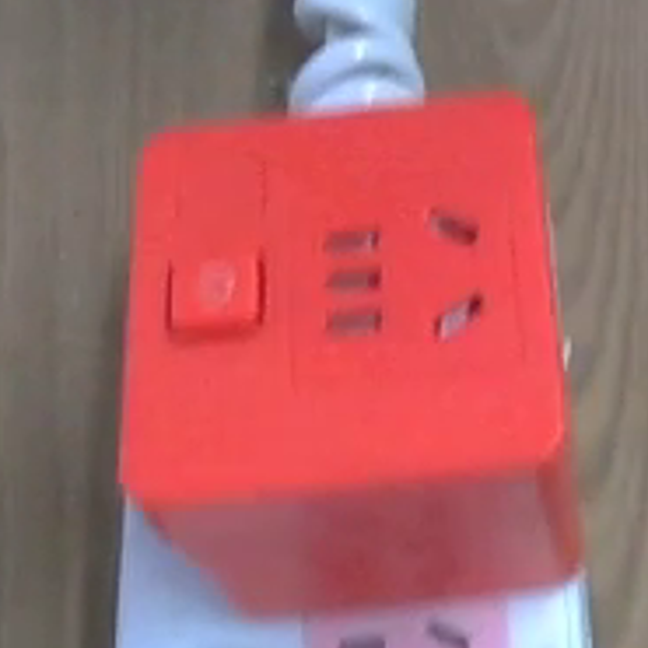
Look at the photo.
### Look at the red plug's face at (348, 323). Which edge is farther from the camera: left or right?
Left

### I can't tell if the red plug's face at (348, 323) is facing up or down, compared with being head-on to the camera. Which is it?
Up

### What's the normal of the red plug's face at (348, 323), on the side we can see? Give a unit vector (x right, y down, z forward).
[-0.20, -0.44, -0.88]

